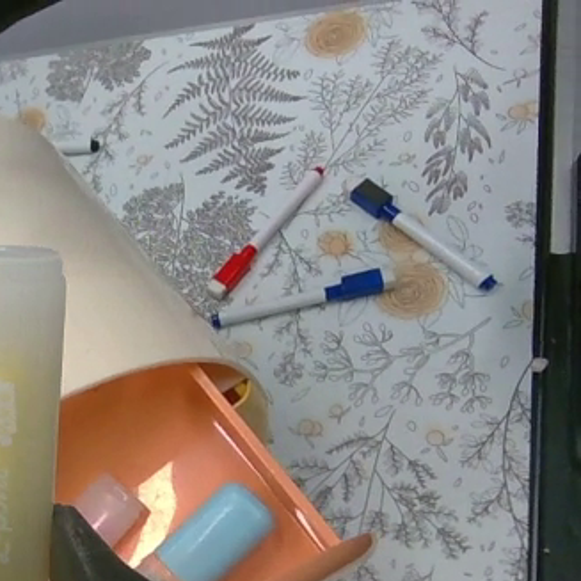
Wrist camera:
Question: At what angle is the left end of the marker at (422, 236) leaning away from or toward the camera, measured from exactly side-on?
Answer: Away by 16 degrees.

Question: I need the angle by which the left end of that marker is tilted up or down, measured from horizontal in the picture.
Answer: Up by 37 degrees.

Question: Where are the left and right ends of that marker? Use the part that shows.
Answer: (356, 187) and (492, 288)

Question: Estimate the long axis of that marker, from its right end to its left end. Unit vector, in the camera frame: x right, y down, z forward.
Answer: (-0.69, -0.64, 0.34)

